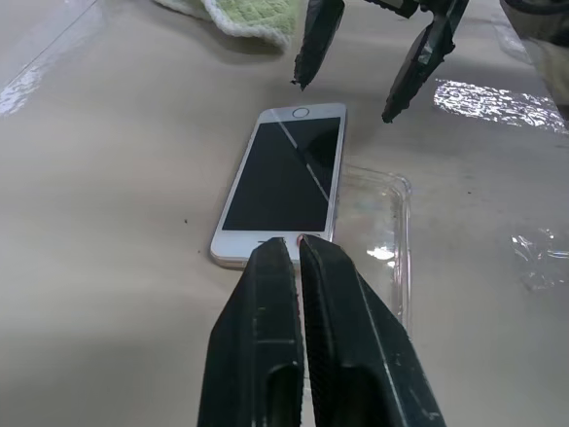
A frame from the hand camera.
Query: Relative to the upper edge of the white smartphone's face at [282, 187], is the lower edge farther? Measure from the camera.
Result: no
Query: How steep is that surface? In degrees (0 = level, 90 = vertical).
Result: 11°
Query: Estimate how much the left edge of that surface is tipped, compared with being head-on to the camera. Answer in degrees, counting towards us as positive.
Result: -4
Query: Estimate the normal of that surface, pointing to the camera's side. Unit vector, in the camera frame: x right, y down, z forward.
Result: (-0.04, -0.63, -0.77)
